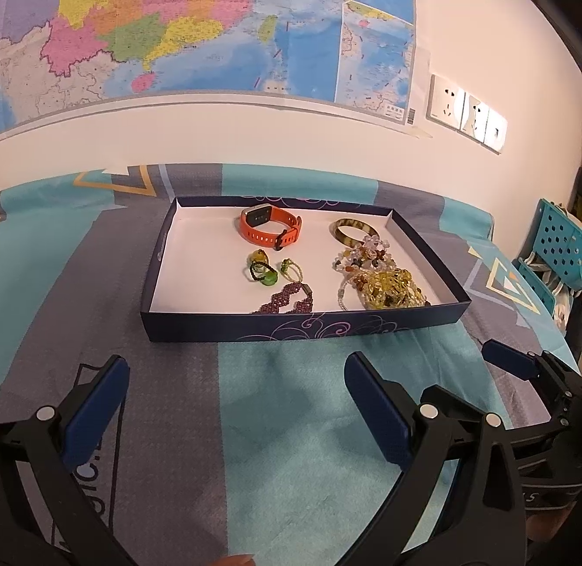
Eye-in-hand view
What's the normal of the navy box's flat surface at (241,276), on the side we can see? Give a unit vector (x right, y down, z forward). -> (0.17, -0.73, -0.66)
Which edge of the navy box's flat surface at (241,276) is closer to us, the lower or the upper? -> The lower edge
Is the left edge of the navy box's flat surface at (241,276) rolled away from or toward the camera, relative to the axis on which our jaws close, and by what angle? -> Toward the camera by 1 degree
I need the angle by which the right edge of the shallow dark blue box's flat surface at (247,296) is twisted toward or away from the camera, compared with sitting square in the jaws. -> Away from the camera by 1 degree
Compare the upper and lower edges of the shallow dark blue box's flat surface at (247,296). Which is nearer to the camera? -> The lower edge
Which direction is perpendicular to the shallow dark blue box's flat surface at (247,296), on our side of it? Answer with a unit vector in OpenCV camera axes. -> (0.18, -0.73, -0.66)
